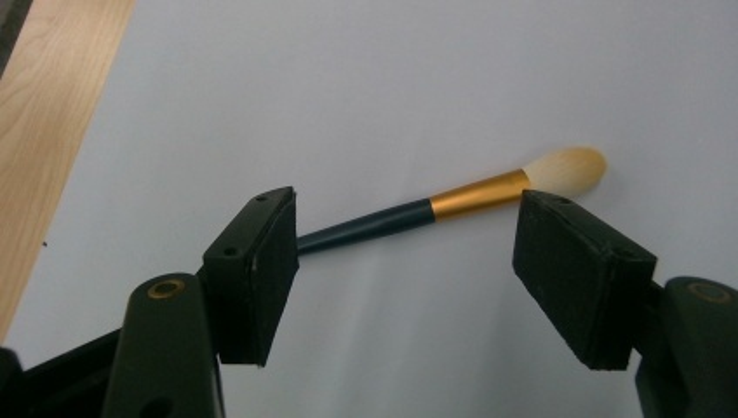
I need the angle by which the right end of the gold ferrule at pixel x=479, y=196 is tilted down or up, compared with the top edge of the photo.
17° up
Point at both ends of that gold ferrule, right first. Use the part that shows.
x=529, y=180 and x=432, y=210
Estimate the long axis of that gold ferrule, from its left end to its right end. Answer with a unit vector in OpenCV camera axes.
[0.95, -0.30, -0.09]
